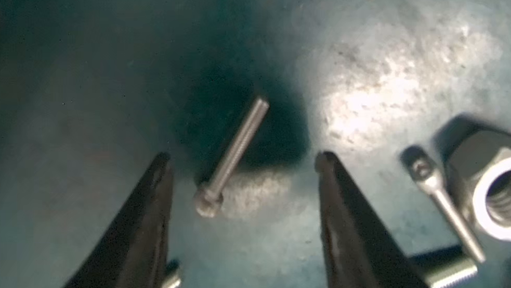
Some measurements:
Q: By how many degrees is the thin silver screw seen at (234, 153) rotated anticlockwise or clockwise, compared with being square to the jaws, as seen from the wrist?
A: 32 degrees clockwise.
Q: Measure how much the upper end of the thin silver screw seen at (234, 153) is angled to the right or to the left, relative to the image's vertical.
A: 30 degrees to the right.
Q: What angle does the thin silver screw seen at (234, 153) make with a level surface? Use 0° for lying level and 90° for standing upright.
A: 1 degree.
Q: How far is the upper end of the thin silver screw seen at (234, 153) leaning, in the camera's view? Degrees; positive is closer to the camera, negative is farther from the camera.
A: 28
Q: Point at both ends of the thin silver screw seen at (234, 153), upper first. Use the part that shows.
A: (265, 99) and (198, 213)
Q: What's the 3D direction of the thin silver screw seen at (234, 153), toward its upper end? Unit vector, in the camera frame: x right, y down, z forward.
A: [0.52, -0.75, -0.42]
